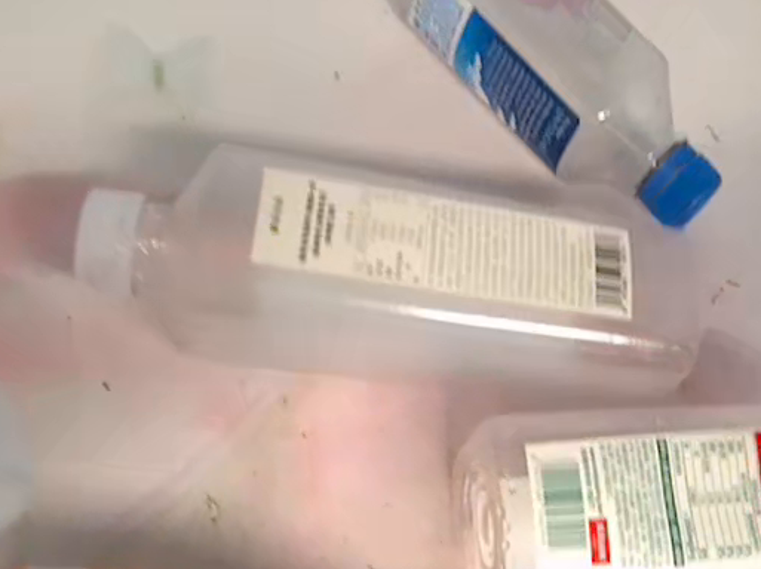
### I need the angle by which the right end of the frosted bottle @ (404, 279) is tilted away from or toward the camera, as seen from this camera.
Away from the camera by 4 degrees.

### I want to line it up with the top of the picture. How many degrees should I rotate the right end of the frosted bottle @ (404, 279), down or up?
Turn it up by 7 degrees.

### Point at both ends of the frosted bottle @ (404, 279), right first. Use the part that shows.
(701, 318) and (75, 236)

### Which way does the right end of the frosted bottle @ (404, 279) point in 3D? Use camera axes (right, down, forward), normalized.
(0.99, 0.13, 0.04)

